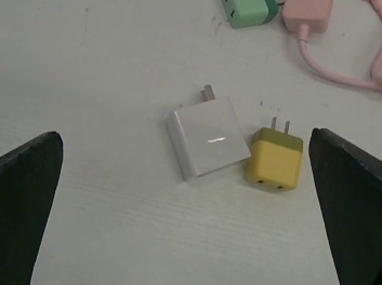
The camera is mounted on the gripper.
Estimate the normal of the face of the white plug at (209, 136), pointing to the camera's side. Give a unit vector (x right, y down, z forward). x=0.21, y=-0.26, z=-0.94
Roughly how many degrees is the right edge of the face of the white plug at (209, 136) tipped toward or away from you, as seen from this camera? Away by 15°
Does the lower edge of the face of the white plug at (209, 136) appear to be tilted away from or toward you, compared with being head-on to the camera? Toward
